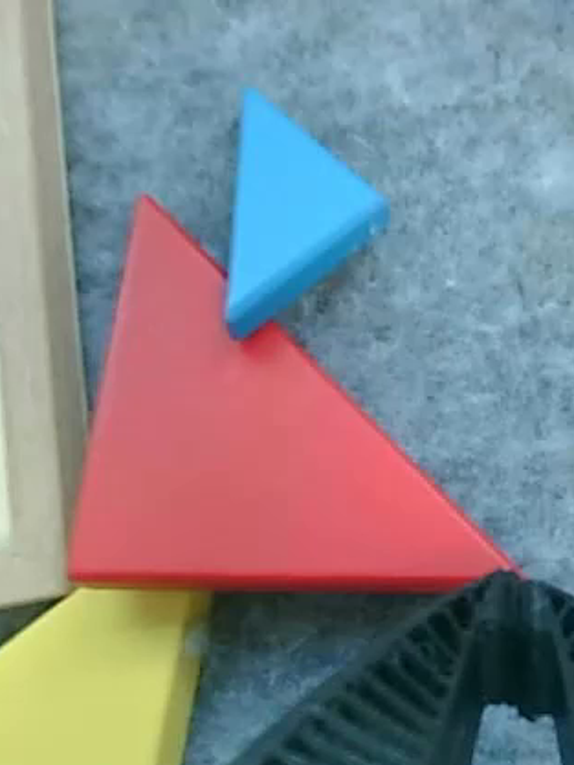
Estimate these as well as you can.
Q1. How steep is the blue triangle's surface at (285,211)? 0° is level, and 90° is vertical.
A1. 13°

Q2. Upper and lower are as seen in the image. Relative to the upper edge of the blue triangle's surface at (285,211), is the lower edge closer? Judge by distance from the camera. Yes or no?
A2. yes

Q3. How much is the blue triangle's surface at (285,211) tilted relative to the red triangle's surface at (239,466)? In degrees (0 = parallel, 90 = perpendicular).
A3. 1°

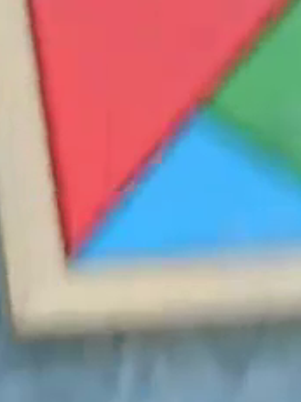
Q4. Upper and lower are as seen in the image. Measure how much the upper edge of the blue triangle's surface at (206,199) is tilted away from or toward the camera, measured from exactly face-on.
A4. 18° away

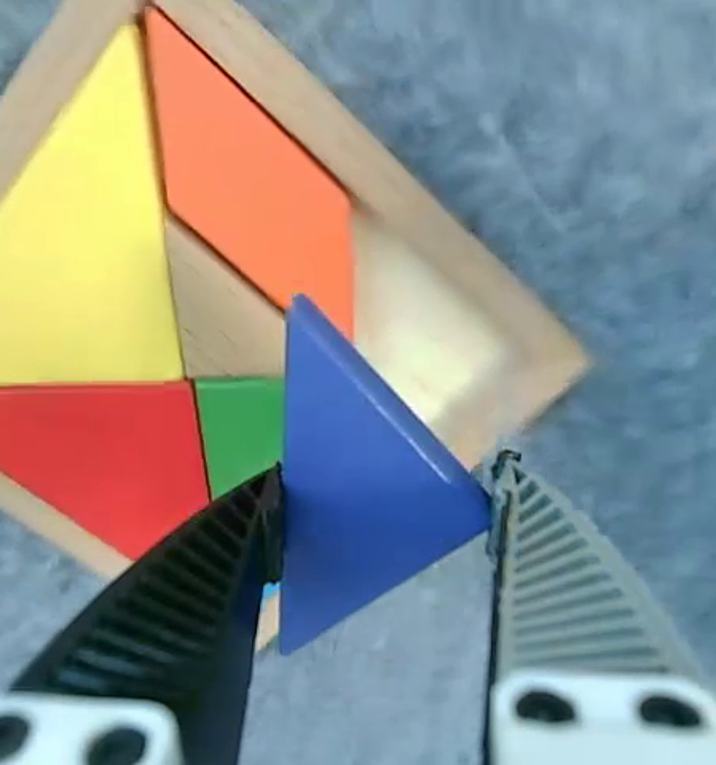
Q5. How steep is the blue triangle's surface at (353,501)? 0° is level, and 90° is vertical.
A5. 13°

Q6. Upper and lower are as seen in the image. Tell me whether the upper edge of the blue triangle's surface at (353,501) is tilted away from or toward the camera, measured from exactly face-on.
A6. toward

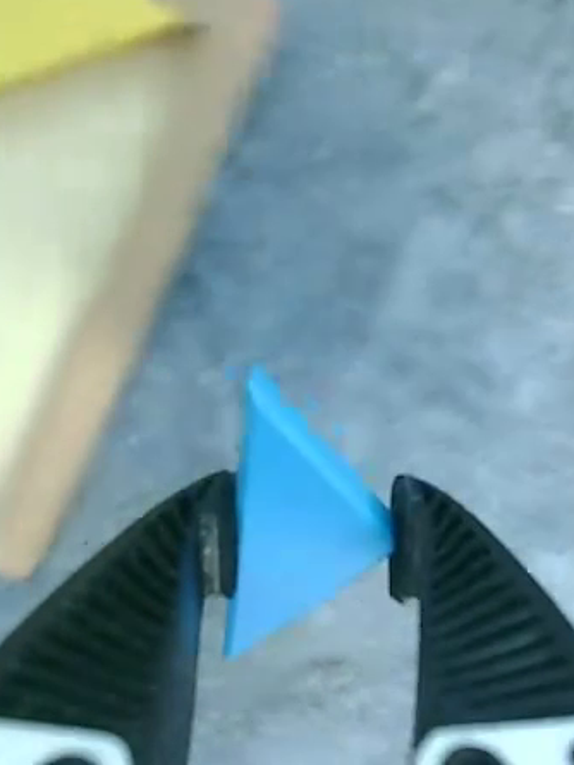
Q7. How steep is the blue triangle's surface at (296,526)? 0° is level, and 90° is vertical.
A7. 4°

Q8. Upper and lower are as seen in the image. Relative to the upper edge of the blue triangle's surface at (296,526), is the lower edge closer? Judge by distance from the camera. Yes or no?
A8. no

